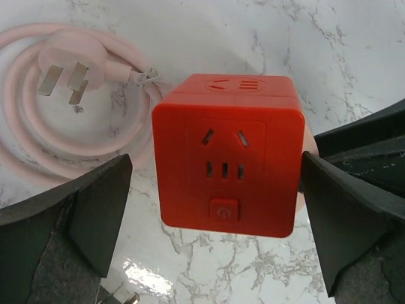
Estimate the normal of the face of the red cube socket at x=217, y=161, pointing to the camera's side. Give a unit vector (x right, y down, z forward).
[-0.17, 0.41, -0.90]
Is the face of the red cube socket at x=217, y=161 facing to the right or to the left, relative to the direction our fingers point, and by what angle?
To the left by 8 deg.
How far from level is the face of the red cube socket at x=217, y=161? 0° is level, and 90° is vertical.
34 deg.
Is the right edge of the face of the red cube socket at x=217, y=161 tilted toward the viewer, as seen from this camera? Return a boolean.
True
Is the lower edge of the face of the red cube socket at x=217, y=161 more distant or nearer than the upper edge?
More distant.
